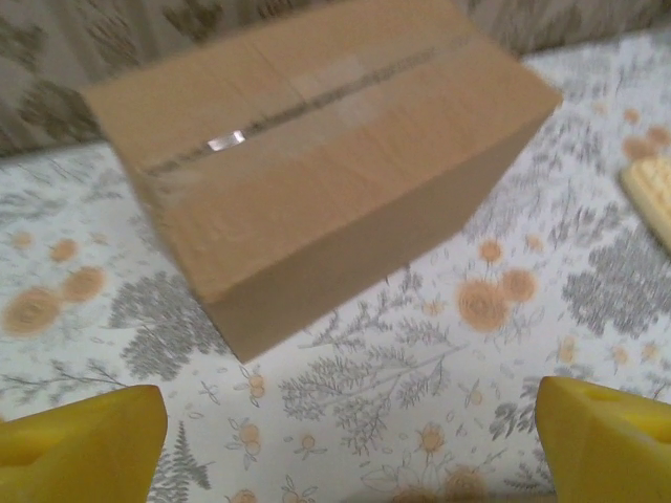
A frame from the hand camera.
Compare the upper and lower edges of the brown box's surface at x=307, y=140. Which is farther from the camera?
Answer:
Upper
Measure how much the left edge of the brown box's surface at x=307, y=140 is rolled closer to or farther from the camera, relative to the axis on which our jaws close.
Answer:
Closer by 7°
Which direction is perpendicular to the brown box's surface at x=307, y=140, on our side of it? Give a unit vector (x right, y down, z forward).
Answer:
x=0.09, y=-0.42, z=-0.90
